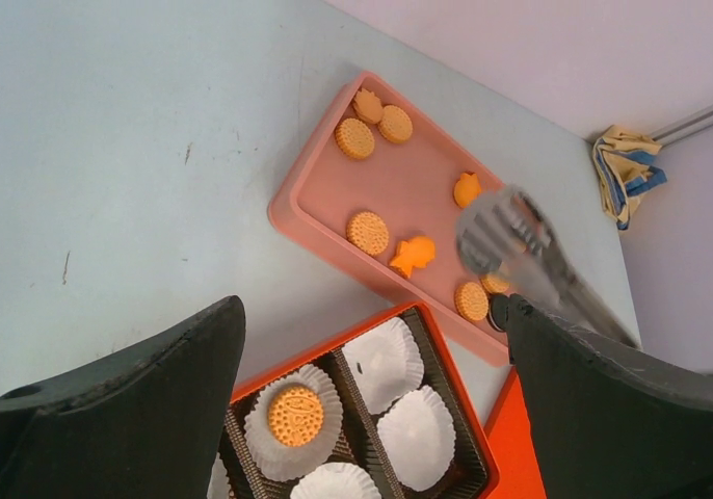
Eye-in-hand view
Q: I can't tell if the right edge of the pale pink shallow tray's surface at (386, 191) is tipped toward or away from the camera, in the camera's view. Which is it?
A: away from the camera
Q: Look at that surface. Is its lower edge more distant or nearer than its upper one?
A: nearer
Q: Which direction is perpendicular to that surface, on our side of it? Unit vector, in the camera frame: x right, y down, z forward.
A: (0.52, -0.29, -0.80)
